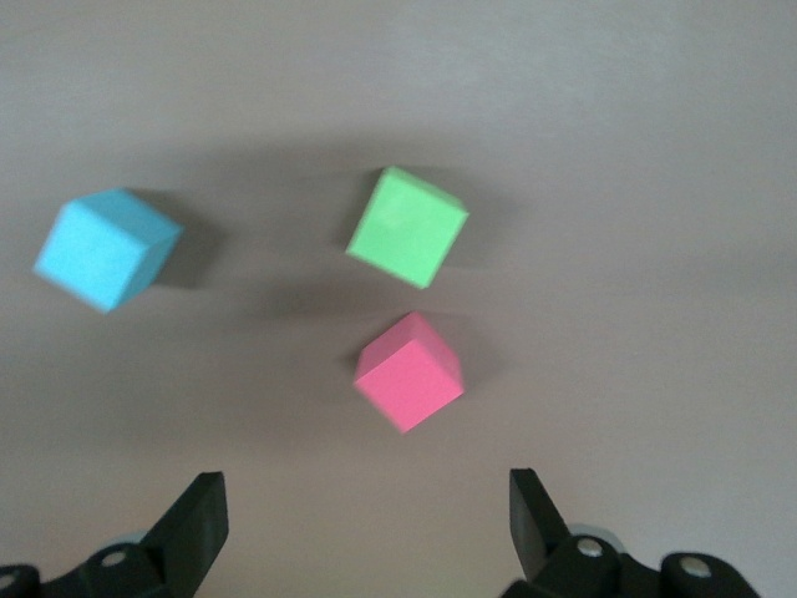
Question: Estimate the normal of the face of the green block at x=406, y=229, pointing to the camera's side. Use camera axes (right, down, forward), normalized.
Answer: (-0.03, 0.32, -0.95)

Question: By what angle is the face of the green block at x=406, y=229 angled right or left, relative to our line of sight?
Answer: left by 1°

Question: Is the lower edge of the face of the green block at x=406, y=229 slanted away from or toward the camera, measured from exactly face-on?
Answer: away

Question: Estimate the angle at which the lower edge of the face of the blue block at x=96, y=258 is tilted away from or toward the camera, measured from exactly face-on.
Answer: away by 18°

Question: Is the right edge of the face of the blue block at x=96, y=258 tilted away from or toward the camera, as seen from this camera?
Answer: toward

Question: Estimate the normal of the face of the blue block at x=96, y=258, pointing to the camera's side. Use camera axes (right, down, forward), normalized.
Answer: (-0.07, 0.32, -0.94)

